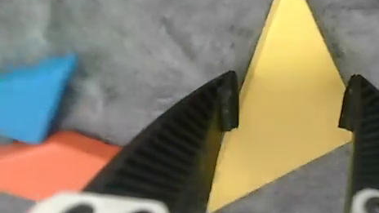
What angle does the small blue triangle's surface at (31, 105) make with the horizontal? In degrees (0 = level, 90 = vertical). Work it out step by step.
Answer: Normal (right, down, forward): (0.01, 0.58, -0.82)
Up: (0.01, 0.56, -0.83)
Result: 1°.
